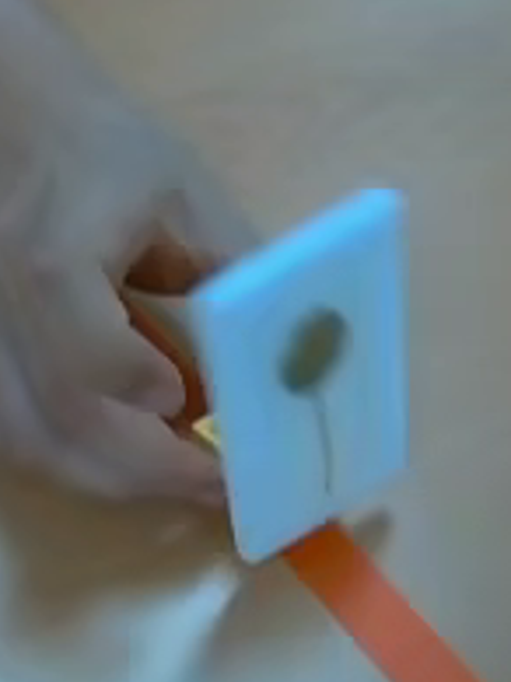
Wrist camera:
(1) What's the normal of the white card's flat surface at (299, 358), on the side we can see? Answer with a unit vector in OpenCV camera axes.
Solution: (0.64, 0.42, -0.64)
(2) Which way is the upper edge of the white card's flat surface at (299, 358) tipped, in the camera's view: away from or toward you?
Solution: toward me
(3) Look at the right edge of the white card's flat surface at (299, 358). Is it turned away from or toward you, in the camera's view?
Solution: away from me
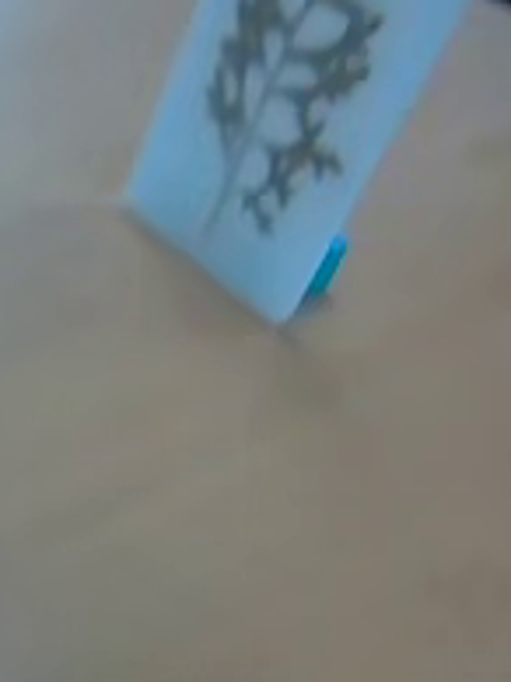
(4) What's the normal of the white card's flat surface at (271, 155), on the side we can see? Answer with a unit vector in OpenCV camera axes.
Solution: (-0.68, 0.14, -0.72)
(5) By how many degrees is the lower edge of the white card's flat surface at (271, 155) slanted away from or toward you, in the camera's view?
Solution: 6 deg away from me
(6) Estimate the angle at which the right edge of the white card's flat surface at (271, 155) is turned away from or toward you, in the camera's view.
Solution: 43 deg toward me
